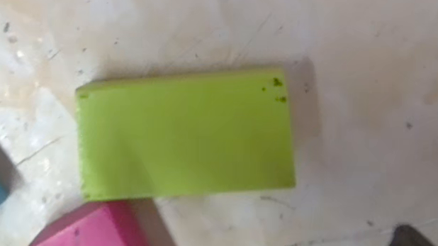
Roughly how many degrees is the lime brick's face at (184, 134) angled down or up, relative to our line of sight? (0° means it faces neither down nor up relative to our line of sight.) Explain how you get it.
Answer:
Normal (right, down, forward): [-0.01, 0.22, -0.97]
Result: down by 14°
